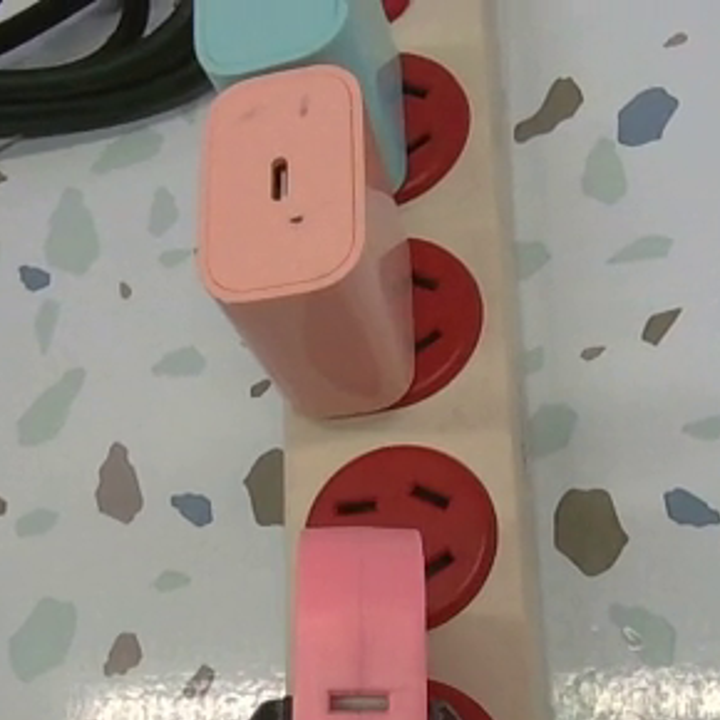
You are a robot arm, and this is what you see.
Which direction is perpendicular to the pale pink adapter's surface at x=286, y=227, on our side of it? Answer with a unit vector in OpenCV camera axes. [-0.25, -0.47, -0.85]
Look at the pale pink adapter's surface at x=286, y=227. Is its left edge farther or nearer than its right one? Farther.
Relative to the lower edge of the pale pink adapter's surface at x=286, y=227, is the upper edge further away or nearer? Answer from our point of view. Further away.
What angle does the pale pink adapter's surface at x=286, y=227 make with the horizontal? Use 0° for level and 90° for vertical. 2 deg.
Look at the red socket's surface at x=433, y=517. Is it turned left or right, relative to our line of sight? Left.
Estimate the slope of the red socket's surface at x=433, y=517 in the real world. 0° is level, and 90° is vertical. 2 deg.
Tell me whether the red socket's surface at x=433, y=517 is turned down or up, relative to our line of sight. Up.
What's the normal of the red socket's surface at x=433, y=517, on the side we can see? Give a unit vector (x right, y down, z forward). [-0.27, -0.47, -0.84]
